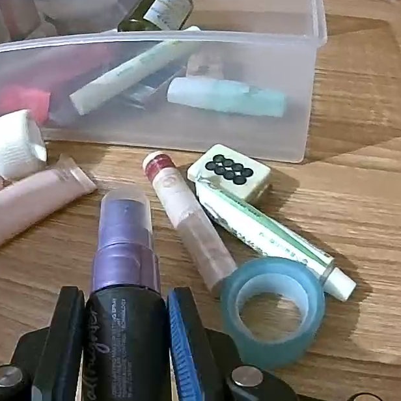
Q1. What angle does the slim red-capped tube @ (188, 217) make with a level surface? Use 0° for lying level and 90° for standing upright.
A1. 1 deg

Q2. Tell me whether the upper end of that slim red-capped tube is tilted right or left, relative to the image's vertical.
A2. left

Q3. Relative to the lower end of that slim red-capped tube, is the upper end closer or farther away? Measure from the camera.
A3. farther away

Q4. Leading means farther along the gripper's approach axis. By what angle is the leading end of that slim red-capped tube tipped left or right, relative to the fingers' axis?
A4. left by 18 deg

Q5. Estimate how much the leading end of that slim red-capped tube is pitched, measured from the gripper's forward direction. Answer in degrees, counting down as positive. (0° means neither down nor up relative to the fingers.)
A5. -27

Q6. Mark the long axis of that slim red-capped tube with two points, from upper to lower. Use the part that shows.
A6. (150, 153) and (225, 283)

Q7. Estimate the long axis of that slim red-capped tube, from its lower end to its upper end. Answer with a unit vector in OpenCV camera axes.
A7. (-0.41, -0.64, 0.65)

